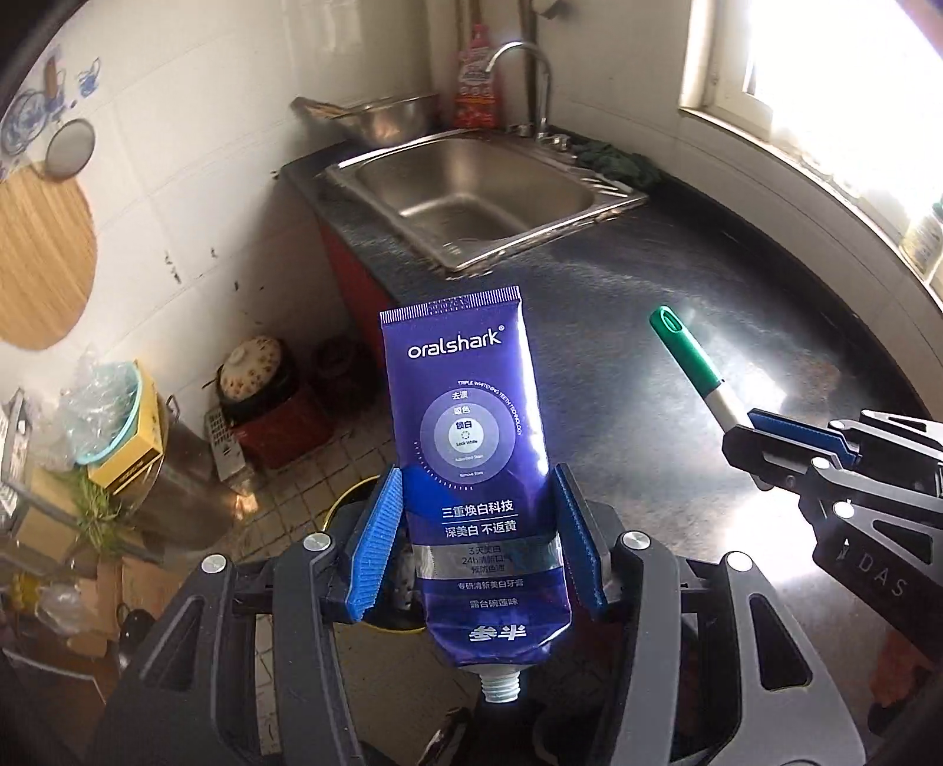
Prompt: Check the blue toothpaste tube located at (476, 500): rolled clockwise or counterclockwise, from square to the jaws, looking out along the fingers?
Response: counterclockwise

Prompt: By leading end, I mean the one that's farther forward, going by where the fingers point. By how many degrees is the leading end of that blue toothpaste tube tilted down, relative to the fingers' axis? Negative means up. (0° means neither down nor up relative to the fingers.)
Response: -58

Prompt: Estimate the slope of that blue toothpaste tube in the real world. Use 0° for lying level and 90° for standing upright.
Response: 18 degrees

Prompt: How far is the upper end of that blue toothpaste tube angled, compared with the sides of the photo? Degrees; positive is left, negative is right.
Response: 8

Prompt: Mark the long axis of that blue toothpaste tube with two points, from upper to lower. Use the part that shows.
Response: (449, 294) and (506, 702)

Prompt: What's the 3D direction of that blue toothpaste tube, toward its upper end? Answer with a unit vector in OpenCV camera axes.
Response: (-0.13, -0.95, 0.29)

